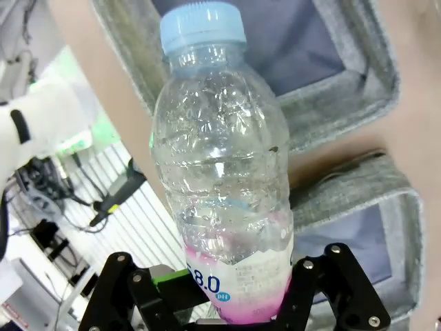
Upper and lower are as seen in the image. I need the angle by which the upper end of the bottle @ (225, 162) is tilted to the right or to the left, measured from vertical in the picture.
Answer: 10 degrees left
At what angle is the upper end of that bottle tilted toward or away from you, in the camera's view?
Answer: 0 degrees
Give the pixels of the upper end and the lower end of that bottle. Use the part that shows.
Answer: (194, 3) and (253, 323)
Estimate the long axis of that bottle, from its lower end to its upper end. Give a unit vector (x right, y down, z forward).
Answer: (-0.18, -0.98, -0.01)
